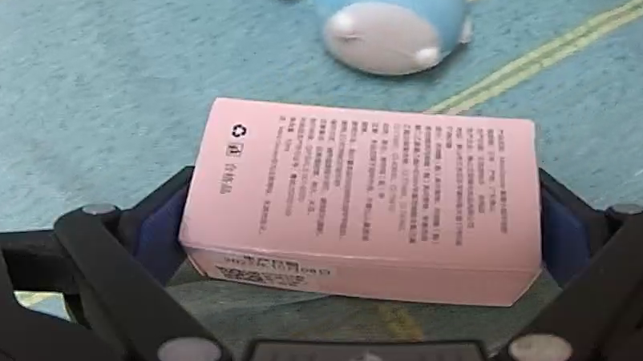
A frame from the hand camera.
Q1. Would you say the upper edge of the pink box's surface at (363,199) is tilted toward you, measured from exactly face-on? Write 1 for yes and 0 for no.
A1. 0

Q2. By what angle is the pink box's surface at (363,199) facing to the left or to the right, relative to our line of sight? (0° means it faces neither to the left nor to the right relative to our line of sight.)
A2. 0 deg

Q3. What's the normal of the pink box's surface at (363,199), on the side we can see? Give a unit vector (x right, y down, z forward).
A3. (-0.07, -0.38, -0.92)

